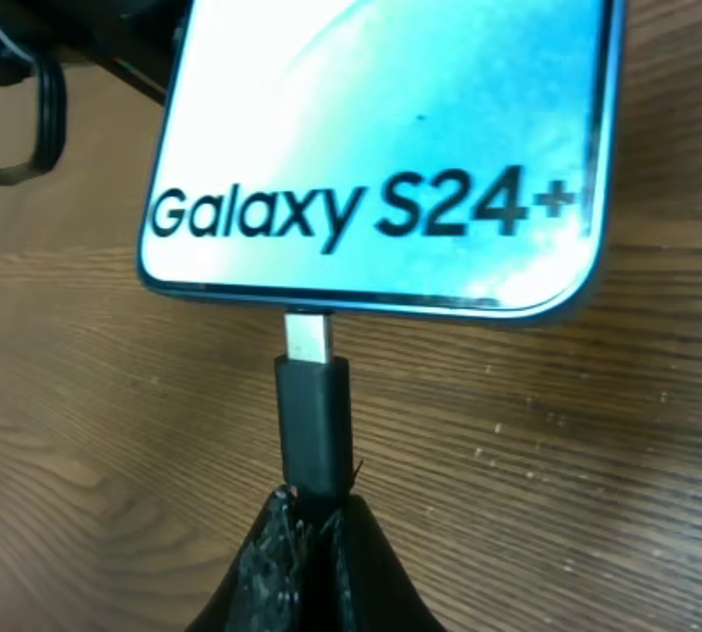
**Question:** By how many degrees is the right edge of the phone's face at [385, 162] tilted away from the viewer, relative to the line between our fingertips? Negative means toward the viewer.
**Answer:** -28

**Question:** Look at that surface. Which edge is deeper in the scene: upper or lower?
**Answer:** Upper.

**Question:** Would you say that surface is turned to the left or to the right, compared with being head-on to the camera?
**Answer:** Left.

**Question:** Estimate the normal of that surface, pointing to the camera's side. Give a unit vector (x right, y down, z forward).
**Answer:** [-0.45, -0.15, -0.88]

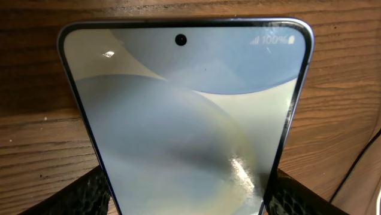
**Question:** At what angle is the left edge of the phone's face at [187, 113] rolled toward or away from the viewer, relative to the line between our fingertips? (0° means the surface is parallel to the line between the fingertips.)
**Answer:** 1 degree toward.

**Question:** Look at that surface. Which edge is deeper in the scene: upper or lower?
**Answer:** Lower.

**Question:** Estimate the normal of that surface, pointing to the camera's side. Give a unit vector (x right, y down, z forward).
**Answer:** [0.01, 0.45, -0.90]

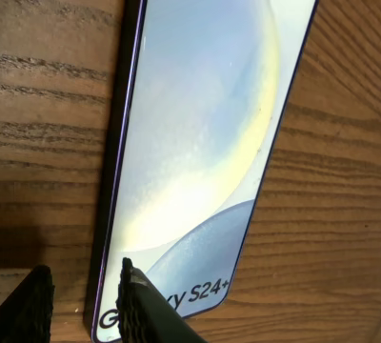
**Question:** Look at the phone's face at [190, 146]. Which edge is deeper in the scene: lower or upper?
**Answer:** Lower.

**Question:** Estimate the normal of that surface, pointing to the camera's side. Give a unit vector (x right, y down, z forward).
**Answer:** [0.65, 0.33, -0.69]

